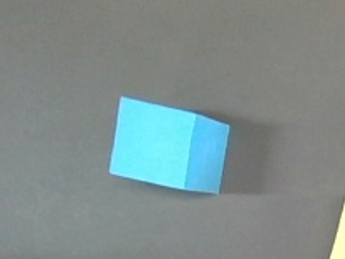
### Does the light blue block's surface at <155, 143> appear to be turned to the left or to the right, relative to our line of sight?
left

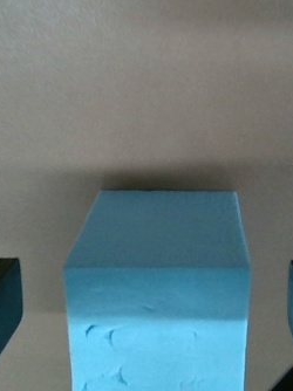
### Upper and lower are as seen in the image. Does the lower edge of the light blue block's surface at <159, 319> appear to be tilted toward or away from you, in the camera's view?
away

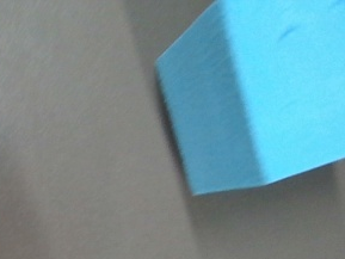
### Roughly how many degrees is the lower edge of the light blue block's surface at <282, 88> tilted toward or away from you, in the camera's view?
toward by 12 degrees

